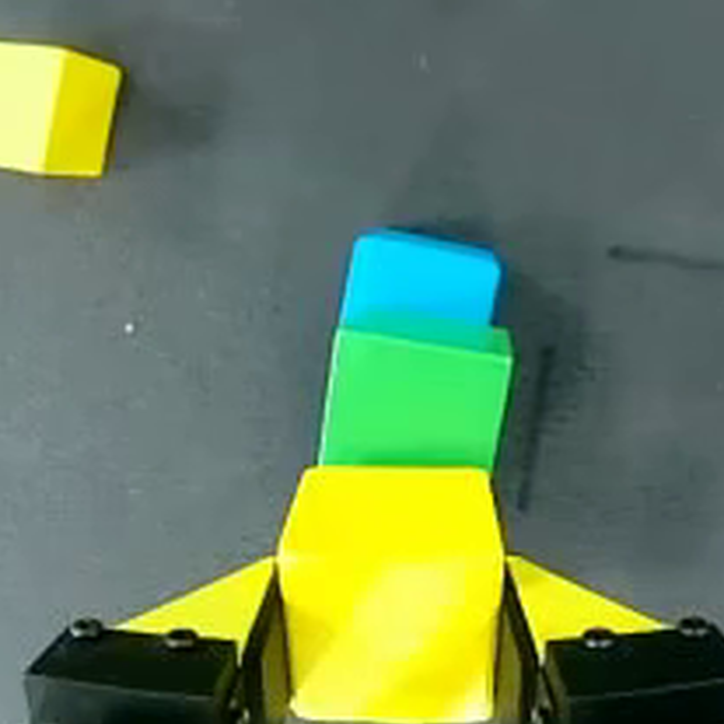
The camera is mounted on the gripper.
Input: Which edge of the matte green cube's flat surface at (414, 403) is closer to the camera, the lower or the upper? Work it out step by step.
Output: Normal (right, down, forward): x=-0.18, y=0.22, z=-0.96
Result: The upper edge.
